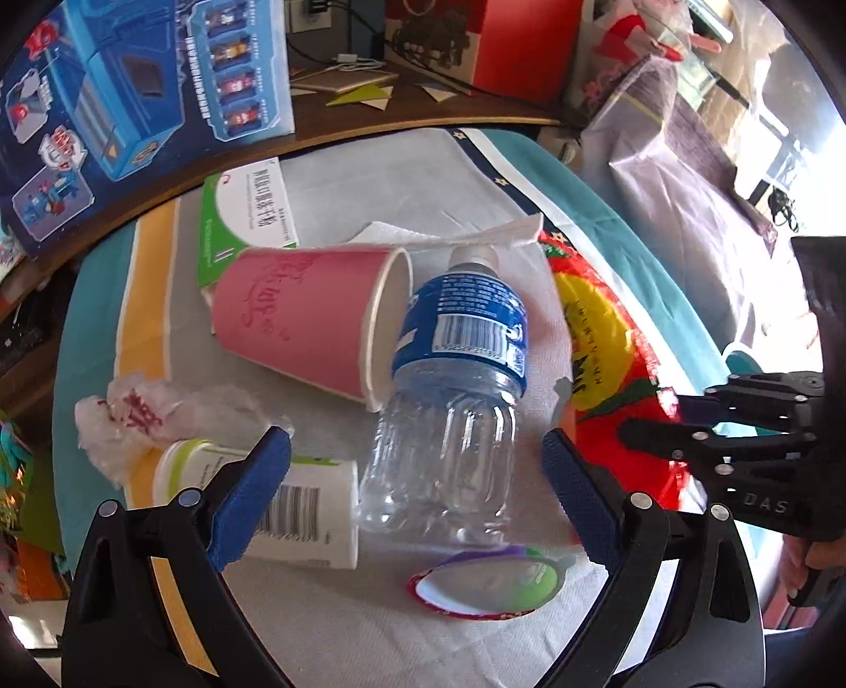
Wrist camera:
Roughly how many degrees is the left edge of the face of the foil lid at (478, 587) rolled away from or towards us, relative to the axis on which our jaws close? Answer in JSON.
{"direction": "towards", "degrees": 4}

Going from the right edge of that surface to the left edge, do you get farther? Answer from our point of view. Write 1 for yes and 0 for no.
0

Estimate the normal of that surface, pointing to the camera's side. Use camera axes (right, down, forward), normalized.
(0.10, -0.51, -0.85)

